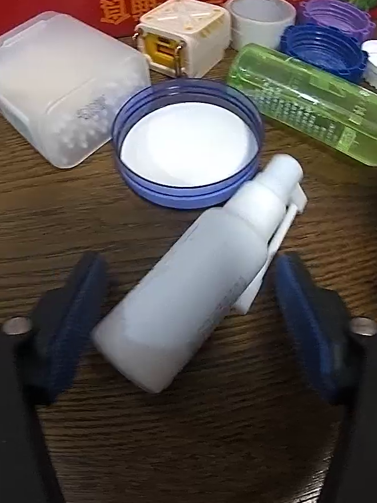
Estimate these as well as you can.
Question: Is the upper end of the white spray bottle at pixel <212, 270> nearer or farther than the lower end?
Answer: farther

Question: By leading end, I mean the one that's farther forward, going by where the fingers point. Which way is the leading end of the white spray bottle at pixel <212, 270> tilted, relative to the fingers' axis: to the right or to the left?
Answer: right

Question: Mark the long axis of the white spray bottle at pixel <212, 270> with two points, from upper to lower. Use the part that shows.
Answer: <301, 164> and <116, 369>

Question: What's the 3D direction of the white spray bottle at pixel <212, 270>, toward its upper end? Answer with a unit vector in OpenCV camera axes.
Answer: (0.65, -0.67, 0.37)

